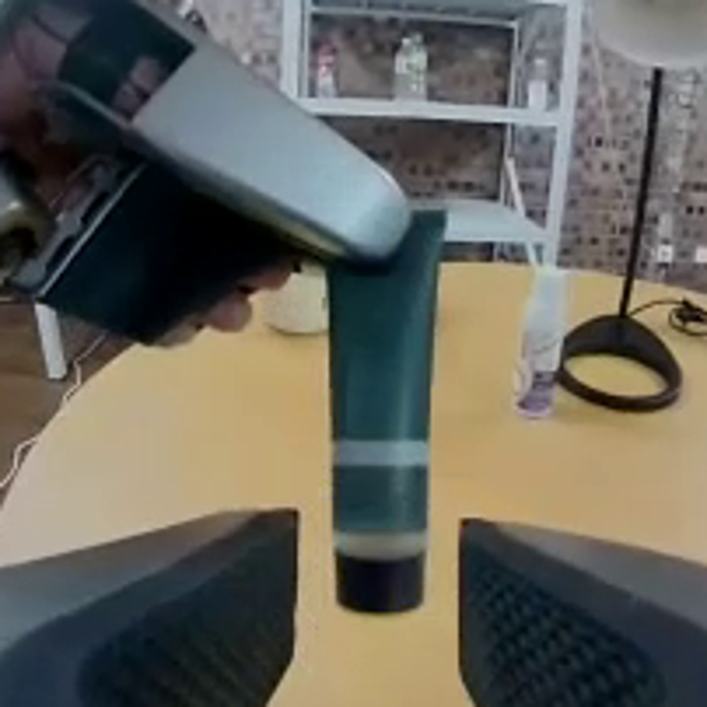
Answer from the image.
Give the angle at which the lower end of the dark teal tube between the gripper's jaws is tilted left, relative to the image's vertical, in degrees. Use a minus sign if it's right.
1
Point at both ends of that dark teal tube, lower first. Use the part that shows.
(378, 614) and (386, 206)
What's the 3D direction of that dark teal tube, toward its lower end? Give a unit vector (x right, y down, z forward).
[-0.02, 1.00, -0.03]
